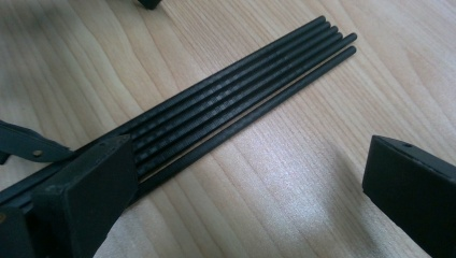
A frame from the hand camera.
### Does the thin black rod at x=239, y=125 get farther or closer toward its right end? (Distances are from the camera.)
Farther

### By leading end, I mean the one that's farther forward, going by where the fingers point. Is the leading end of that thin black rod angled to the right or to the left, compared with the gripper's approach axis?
To the right

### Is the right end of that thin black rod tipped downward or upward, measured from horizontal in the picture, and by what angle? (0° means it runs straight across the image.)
Upward by 33°

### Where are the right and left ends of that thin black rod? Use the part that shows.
x=355, y=48 and x=130, y=197

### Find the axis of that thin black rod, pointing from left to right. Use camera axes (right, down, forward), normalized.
x=0.82, y=-0.54, z=0.19

